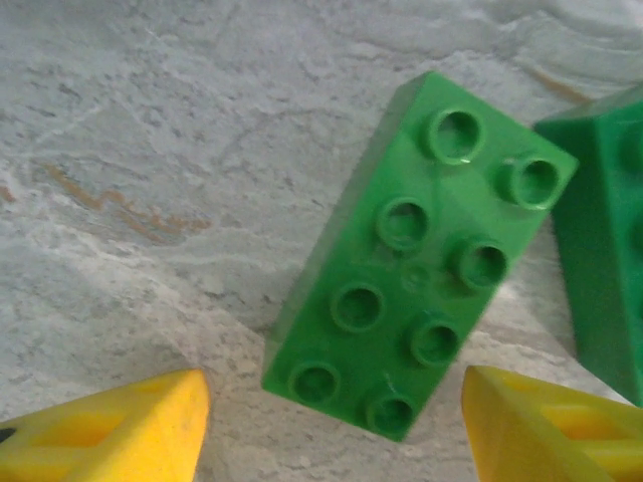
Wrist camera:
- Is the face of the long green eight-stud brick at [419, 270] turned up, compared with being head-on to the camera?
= No.
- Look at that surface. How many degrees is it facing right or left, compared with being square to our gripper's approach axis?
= Right by 4°.
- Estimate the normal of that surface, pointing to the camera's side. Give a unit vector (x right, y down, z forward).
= [0.05, 0.22, -0.97]
